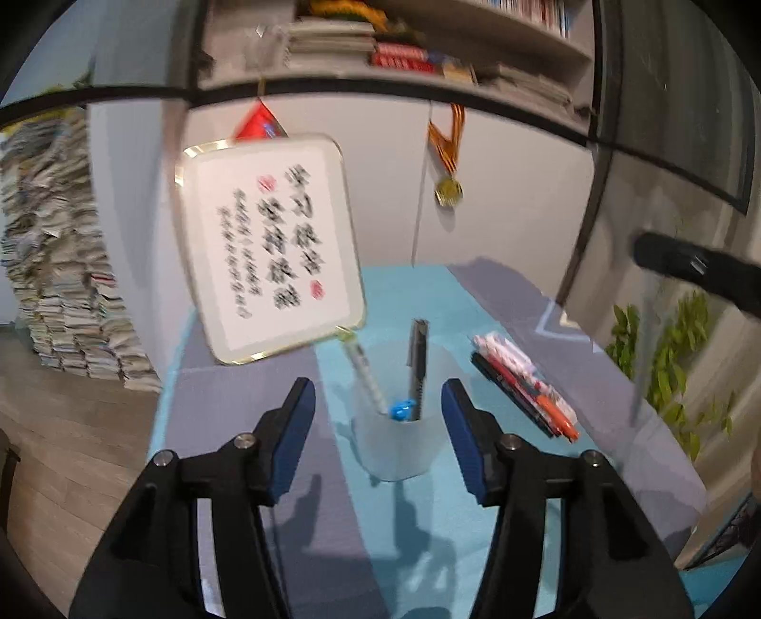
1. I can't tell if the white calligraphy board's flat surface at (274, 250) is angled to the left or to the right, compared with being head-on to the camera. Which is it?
right
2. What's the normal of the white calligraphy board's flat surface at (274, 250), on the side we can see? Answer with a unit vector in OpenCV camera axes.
x=0.50, y=0.12, z=-0.86
